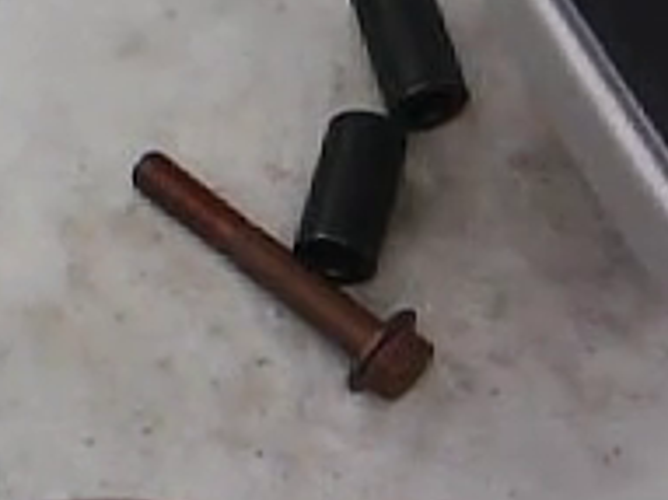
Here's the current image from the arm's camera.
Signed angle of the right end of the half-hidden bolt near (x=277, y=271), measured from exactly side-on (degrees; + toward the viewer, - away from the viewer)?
20
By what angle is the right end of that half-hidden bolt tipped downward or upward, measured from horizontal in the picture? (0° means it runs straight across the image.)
downward by 38°
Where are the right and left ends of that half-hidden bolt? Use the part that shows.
(x=419, y=382) and (x=138, y=162)
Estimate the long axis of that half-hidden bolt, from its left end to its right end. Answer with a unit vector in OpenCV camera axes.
x=0.75, y=0.58, z=-0.31
